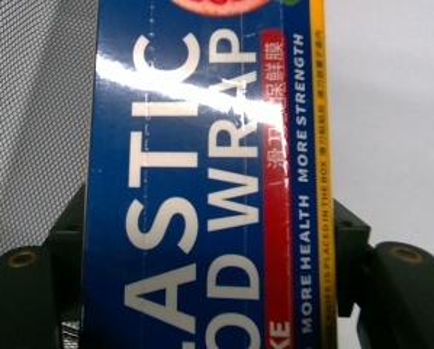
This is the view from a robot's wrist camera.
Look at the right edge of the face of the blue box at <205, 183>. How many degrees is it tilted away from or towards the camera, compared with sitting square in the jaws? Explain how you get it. Normal (right, down, forward): [0.05, -0.10, -0.99]
Line between the fingertips: [0.99, 0.01, 0.16]
Result: 6 degrees towards
